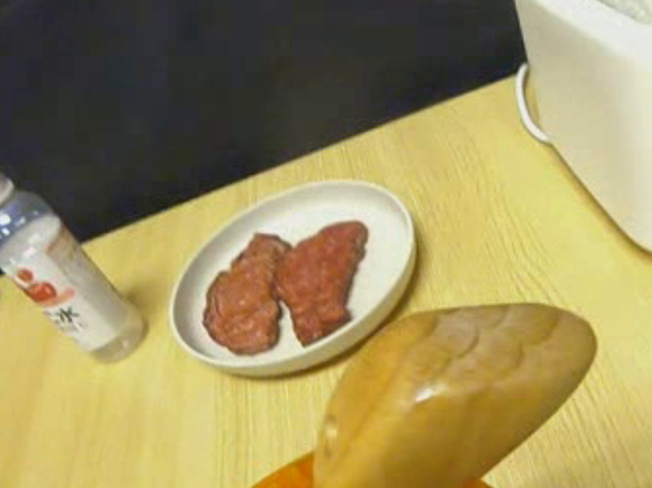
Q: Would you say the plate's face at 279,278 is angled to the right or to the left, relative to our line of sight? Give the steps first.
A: Normal (right, down, forward): x=-0.39, y=-0.68, z=-0.62
Result: Left.
